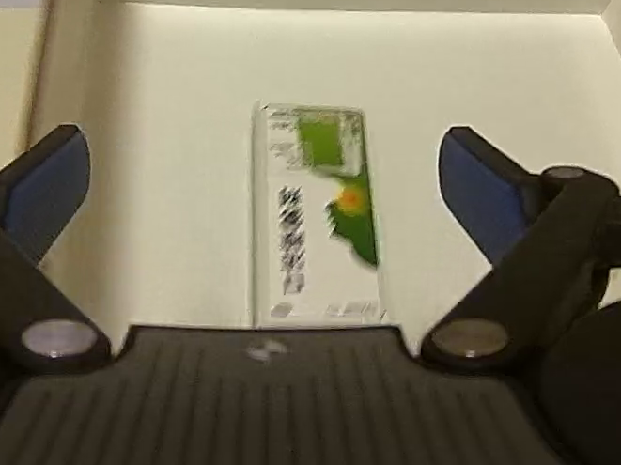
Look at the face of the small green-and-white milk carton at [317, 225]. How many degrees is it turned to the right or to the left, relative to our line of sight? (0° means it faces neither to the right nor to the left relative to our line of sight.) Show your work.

Normal (right, down, forward): (0.15, -0.42, -0.89)
Result: 10 degrees to the right

